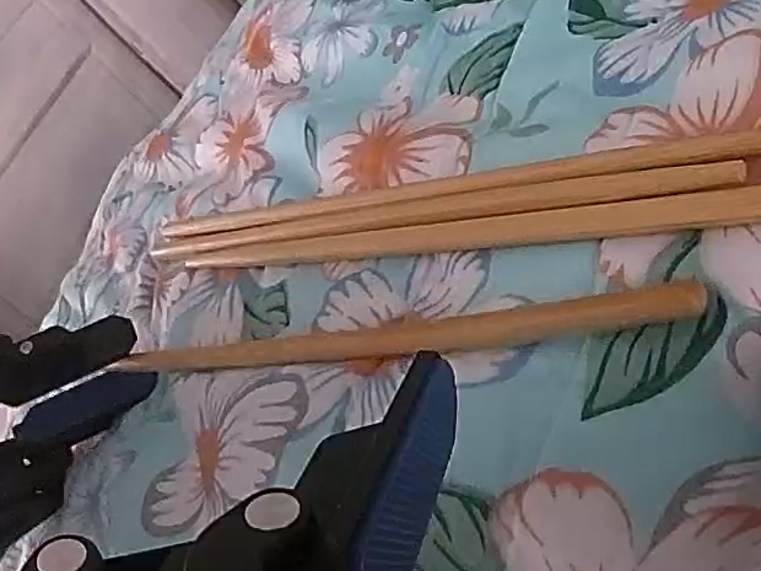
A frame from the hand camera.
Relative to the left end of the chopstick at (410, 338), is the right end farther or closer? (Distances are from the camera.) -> Closer.
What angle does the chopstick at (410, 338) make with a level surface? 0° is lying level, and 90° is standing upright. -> 1 deg.
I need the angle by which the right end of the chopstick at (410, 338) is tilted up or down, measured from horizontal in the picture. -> 6 deg up.
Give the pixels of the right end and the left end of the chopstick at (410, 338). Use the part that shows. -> (709, 297) and (112, 364)
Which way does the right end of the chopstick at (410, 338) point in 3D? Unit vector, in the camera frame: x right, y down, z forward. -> (0.71, -0.13, -0.70)
